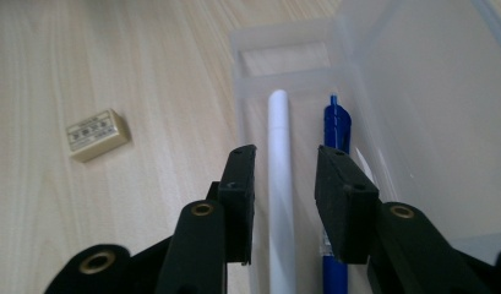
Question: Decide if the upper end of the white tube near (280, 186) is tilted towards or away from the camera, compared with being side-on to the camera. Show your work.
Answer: Ends: upper (277, 90); lower (283, 293)
Axis, lower to upper (right, down, forward): [0.02, -0.92, 0.38]
Result: Away

